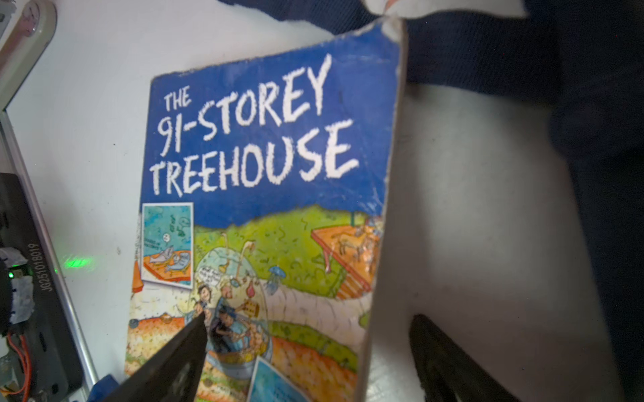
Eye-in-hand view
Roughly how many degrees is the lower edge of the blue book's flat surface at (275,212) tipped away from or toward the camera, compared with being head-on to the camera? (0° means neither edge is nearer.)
0°
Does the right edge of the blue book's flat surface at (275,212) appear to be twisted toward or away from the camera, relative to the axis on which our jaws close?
Toward the camera
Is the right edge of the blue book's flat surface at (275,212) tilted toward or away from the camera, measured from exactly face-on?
Toward the camera
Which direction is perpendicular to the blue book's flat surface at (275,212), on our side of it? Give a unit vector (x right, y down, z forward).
[-0.38, -0.04, -0.92]
